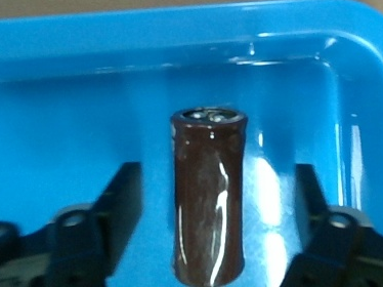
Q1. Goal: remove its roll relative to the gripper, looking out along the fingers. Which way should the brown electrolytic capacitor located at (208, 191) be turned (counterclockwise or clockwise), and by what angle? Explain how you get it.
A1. Ends: upper (208, 107); lower (209, 286)
Axis, lower to upper (right, down, forward): [-0.02, -0.95, -0.30]
Fingers: [0.12, -0.32, 0.94]
Result: turn it 1° counterclockwise

